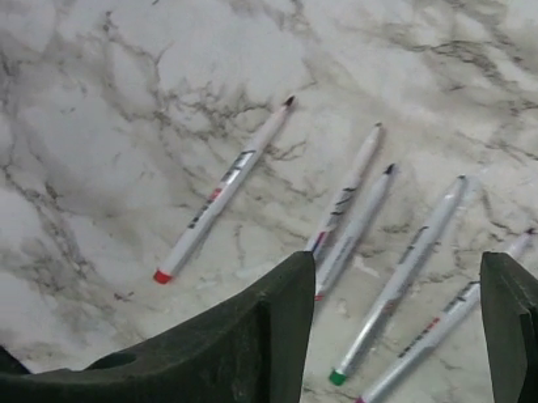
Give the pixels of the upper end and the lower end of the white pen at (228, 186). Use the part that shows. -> (292, 96) and (159, 282)
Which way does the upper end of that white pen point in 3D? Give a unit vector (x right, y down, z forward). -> [0.56, -0.78, -0.28]
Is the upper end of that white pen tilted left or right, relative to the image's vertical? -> Right.
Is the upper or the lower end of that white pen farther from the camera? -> Lower.
